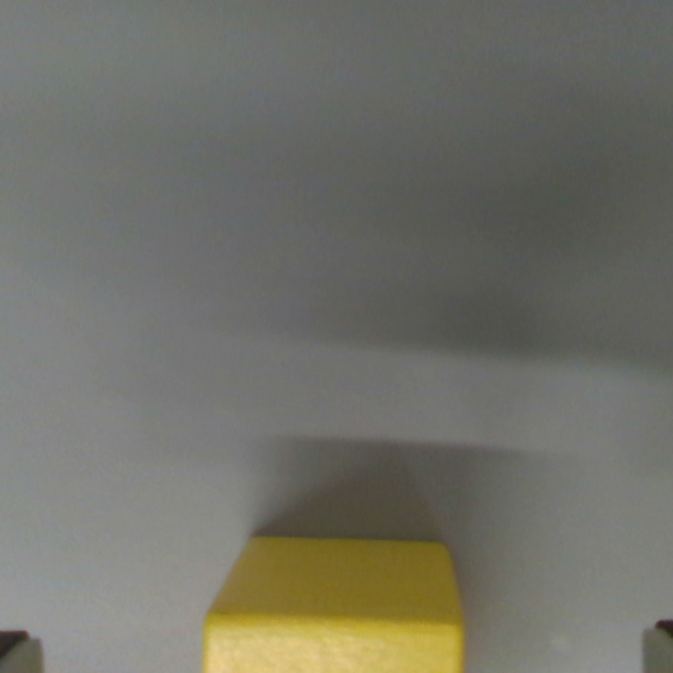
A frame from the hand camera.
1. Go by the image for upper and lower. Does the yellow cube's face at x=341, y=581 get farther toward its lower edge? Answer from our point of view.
No.
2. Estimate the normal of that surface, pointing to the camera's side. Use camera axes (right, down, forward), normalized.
(0.03, -1.00, -0.09)
